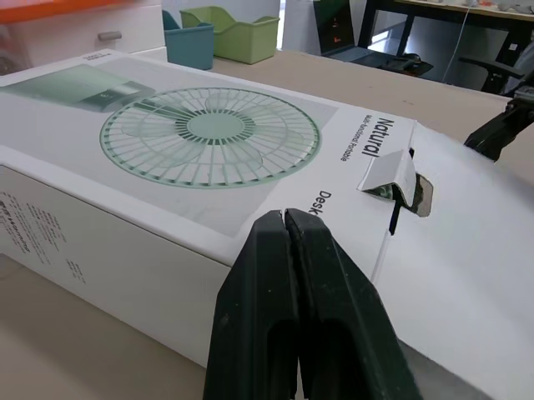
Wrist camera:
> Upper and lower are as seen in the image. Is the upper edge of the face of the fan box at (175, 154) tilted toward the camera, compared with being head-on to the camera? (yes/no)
No.
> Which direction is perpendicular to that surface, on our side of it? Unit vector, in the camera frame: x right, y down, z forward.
(0.07, -0.79, -0.61)
